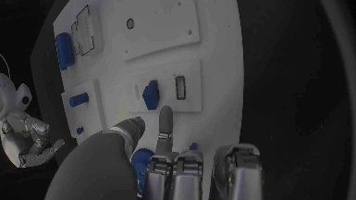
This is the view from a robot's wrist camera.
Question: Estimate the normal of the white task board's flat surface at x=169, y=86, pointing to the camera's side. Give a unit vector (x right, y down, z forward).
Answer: (-0.20, 0.16, -0.97)

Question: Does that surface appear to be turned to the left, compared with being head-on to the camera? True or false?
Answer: True.

